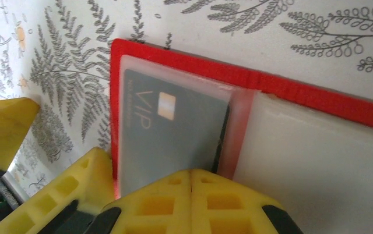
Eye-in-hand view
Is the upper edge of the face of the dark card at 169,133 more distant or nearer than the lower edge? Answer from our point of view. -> nearer
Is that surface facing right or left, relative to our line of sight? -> left
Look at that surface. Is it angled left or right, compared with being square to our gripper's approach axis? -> left
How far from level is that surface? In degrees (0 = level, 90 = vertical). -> 1°
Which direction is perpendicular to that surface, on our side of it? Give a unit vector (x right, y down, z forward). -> [-0.57, 0.29, -0.77]
